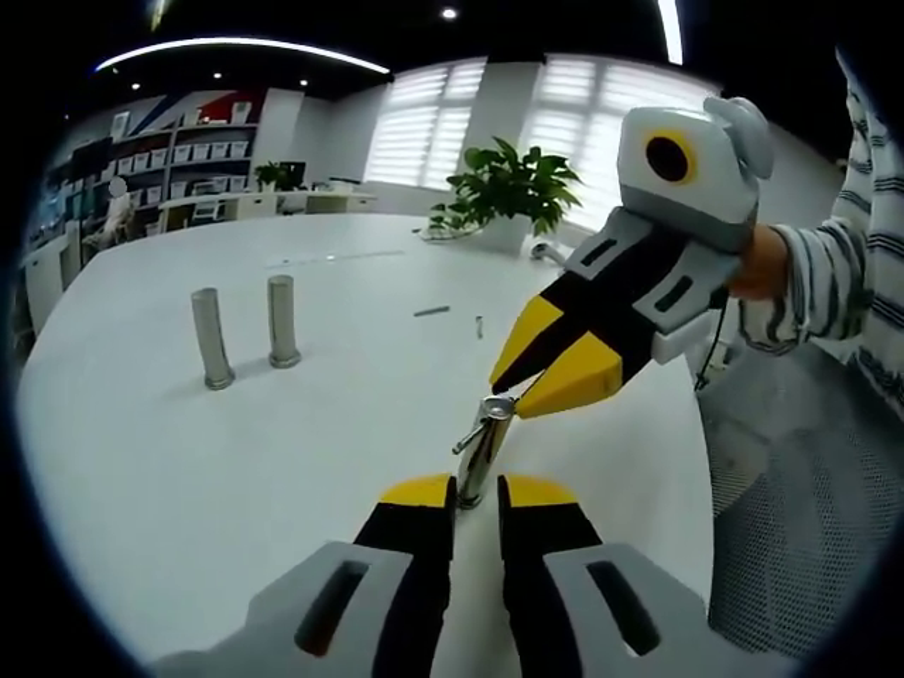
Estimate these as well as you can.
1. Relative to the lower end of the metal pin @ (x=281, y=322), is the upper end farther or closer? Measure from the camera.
closer
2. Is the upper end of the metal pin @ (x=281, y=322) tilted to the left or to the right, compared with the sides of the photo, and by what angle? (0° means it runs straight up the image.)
left by 3 degrees
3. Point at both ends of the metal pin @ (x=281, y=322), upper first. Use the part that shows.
(x=280, y=275) and (x=285, y=368)
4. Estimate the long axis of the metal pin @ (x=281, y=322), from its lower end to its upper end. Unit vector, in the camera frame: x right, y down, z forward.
[0.20, -0.87, -0.45]
